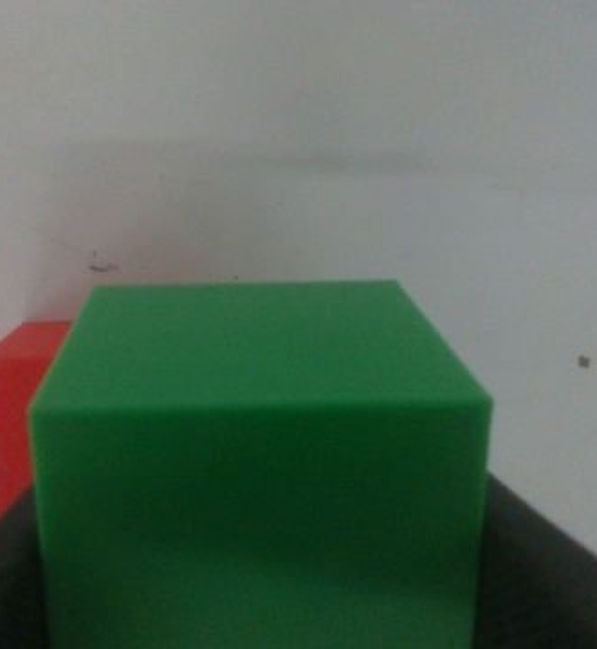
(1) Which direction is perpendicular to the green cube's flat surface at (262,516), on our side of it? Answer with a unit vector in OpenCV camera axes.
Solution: (0.11, 0.27, -0.96)
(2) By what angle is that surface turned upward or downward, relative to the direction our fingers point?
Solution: 6 degrees up
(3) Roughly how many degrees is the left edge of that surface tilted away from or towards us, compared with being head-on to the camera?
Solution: 4 degrees towards
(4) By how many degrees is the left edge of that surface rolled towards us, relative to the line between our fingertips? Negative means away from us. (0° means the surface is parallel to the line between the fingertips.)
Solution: 2
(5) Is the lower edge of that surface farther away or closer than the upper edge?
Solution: farther away
